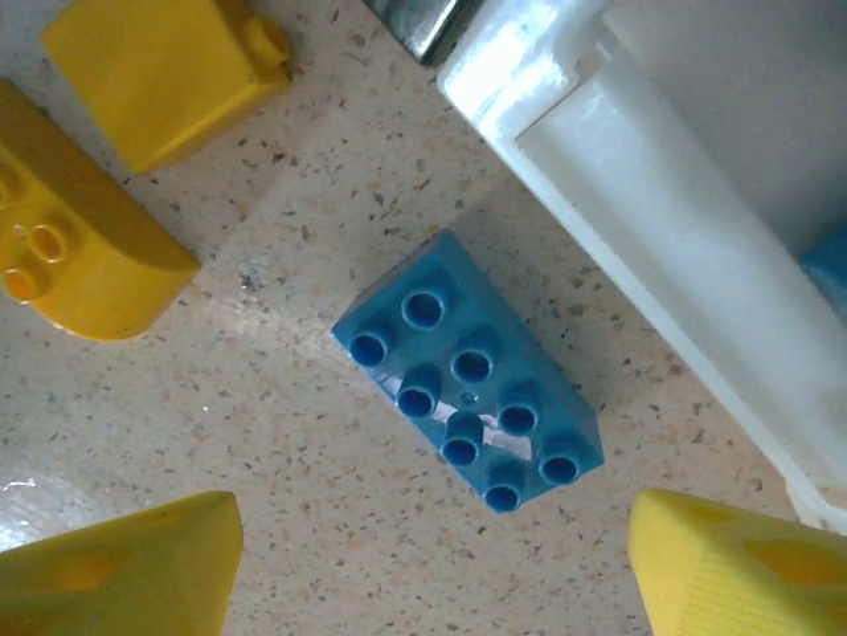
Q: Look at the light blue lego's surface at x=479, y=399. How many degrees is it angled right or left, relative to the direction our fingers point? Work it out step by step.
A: Normal (right, down, forward): [-0.16, 0.38, -0.91]
Fingers: [0.01, -0.43, 0.90]
Result: 9° left.
